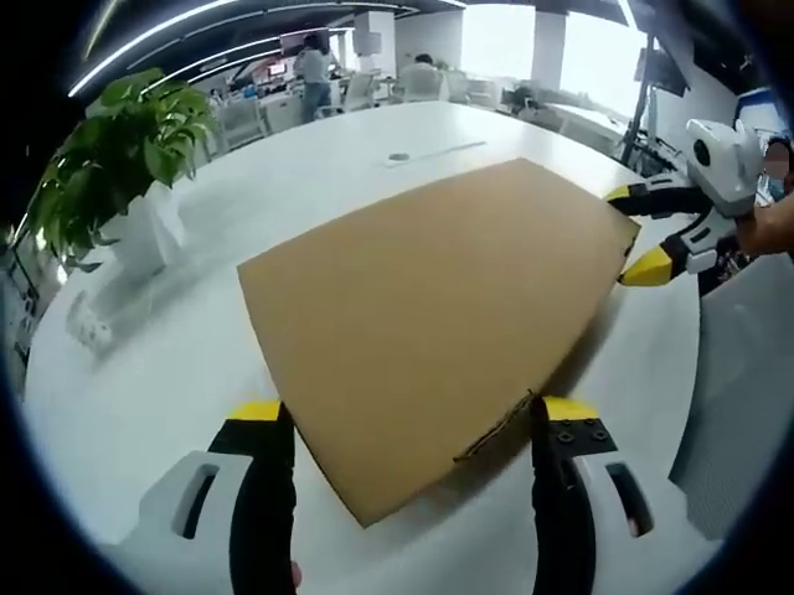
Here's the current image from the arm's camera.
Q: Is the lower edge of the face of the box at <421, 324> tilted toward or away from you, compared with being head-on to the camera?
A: Toward.
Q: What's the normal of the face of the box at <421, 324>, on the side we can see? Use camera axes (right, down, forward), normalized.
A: (-0.04, -0.62, -0.78)
